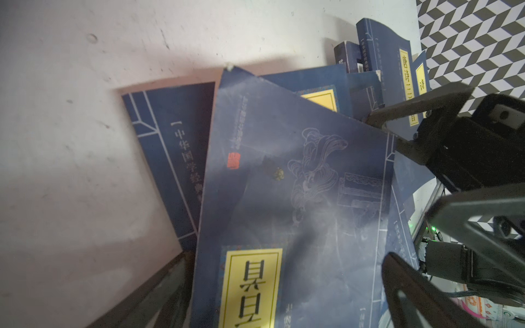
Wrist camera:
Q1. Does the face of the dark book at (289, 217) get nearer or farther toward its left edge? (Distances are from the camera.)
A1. nearer

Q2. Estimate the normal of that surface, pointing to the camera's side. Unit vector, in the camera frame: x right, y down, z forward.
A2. x=0.39, y=-0.02, z=-0.92

